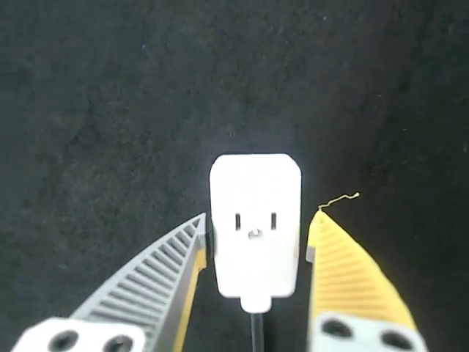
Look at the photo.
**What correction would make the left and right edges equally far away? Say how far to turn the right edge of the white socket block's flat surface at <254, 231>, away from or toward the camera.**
Turn it 1° away from the camera.

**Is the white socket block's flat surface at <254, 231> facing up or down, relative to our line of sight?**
Down.

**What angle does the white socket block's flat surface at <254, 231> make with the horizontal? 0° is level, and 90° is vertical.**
6°.

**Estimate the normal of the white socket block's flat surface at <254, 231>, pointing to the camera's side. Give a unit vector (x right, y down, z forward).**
(-0.07, 0.29, -0.95)

